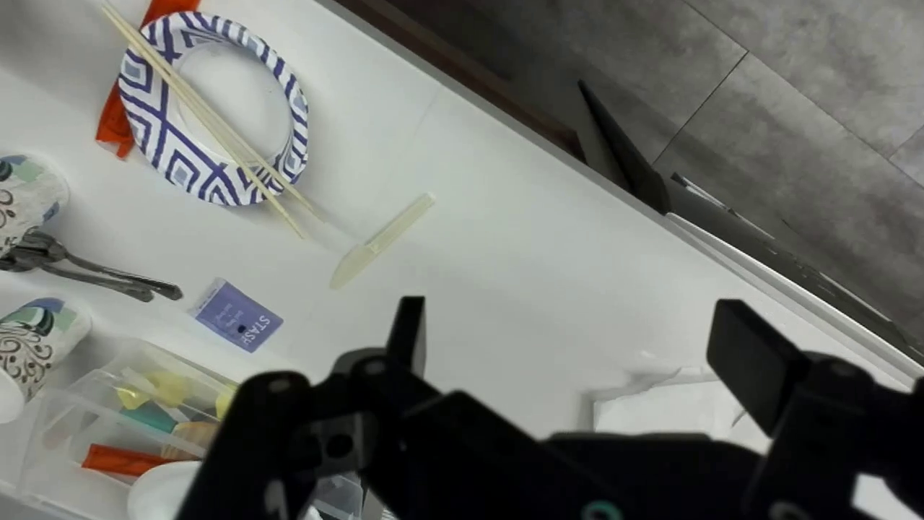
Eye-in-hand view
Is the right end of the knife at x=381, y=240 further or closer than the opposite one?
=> closer
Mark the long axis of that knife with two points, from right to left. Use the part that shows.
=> x=433, y=195 and x=328, y=286
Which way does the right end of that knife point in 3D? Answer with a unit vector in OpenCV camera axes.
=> (0.73, -0.57, -0.39)
